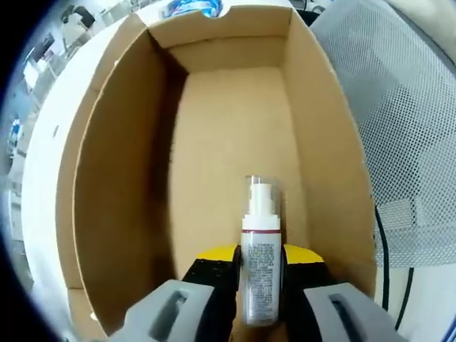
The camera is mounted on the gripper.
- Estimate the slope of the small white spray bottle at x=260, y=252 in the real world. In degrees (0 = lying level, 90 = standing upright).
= 10 degrees
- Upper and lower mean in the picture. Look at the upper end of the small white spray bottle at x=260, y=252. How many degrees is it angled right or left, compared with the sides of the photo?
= right by 1 degree
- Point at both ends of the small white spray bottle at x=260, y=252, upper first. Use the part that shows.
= x=261, y=176 and x=260, y=325
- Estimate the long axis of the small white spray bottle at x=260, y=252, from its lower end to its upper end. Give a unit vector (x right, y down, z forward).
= [0.10, -0.90, 0.42]
